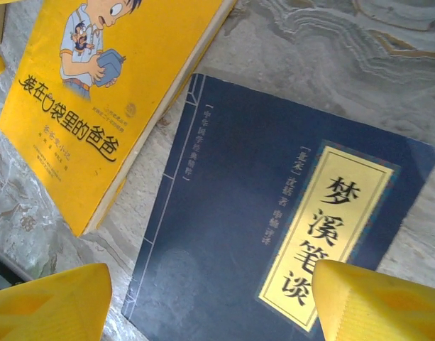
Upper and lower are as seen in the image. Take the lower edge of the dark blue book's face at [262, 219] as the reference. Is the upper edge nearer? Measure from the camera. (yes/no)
Yes
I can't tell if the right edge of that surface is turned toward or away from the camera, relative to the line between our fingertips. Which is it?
Toward the camera
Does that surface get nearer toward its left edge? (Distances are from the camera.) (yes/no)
No
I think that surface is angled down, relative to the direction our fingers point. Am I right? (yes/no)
No
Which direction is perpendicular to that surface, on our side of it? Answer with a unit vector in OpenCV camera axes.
[-0.46, 0.08, -0.88]
